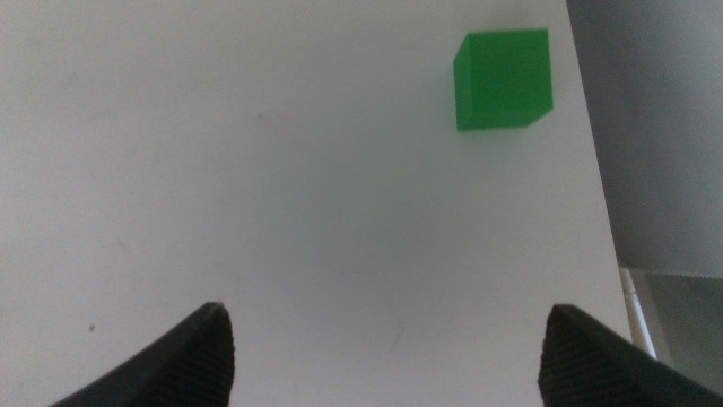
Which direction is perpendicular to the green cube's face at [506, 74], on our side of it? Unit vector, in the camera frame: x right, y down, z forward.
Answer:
x=-0.04, y=-0.04, z=-1.00
